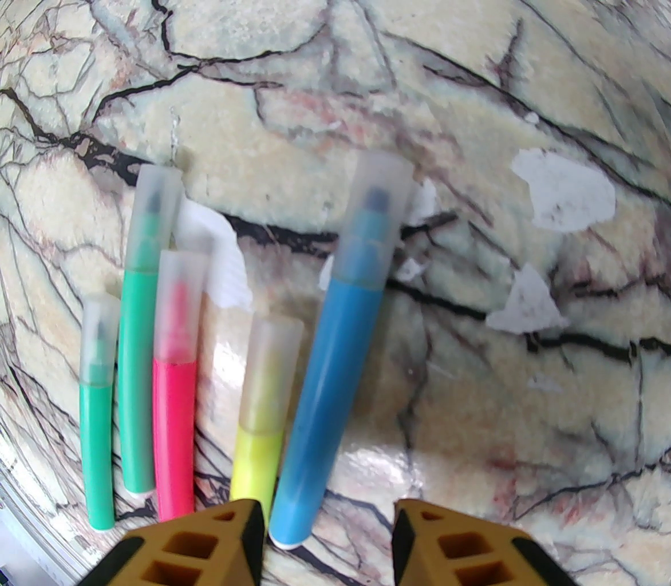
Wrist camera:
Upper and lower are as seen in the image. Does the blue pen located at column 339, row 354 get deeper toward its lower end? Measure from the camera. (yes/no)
yes
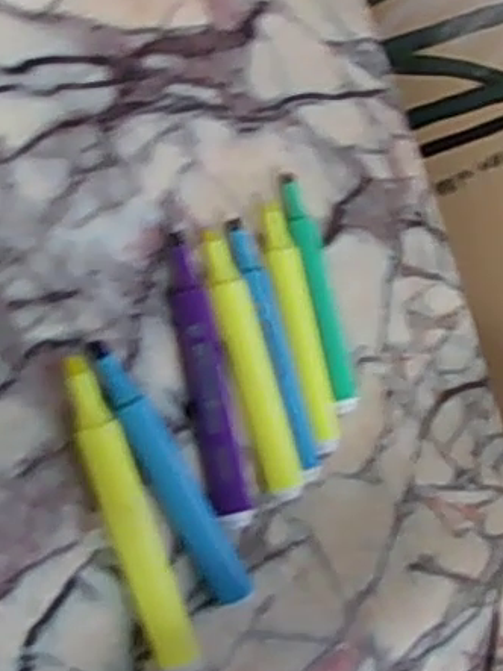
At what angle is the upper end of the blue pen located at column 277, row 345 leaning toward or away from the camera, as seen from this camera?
away from the camera by 2°
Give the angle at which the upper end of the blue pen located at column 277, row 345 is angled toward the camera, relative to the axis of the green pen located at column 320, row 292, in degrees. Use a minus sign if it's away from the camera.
3
